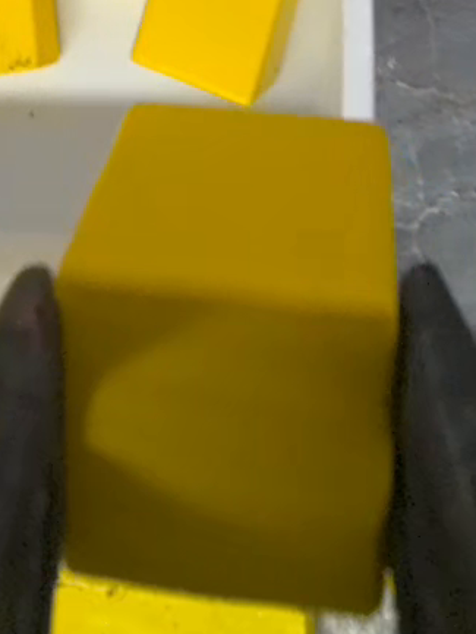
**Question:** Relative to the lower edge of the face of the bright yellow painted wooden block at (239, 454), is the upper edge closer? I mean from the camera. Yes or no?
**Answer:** yes

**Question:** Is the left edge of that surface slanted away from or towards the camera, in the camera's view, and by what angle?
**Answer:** 8 degrees away from the camera

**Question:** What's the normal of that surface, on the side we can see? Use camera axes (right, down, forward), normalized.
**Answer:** x=-0.12, y=0.46, z=-0.88

